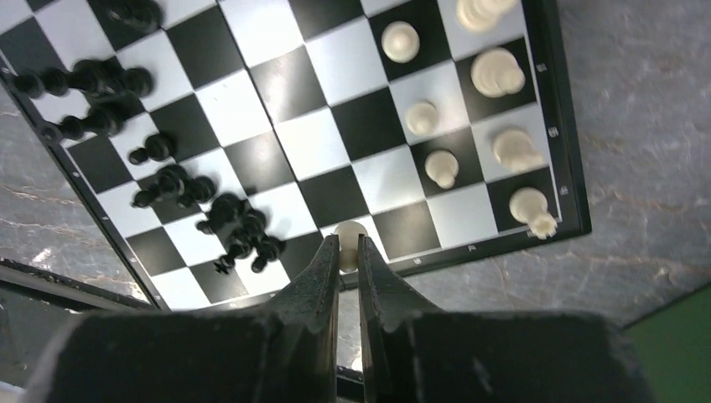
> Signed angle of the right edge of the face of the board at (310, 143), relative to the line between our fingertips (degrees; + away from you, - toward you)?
-8
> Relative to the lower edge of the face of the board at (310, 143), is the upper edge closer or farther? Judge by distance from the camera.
Closer
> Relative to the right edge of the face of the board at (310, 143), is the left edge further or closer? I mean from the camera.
Further
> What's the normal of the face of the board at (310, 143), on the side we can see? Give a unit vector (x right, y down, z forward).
x=-0.13, y=0.39, z=-0.91
